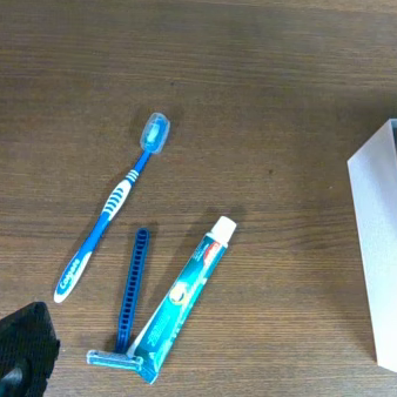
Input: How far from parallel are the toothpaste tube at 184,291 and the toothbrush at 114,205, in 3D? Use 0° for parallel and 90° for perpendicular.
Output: 6°.
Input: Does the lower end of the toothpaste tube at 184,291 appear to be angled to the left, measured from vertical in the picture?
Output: Yes.
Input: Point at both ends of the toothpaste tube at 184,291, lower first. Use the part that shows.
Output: 135,374 and 228,218
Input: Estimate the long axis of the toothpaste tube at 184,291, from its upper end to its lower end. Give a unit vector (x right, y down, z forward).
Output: [-0.52, 0.84, -0.13]
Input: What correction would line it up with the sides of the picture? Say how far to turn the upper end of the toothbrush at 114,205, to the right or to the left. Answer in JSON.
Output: {"turn": "left", "degrees": 32}
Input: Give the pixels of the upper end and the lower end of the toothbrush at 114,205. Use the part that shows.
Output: 168,118 and 54,301
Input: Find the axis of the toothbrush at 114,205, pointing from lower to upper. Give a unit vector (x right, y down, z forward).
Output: [0.47, -0.86, 0.22]
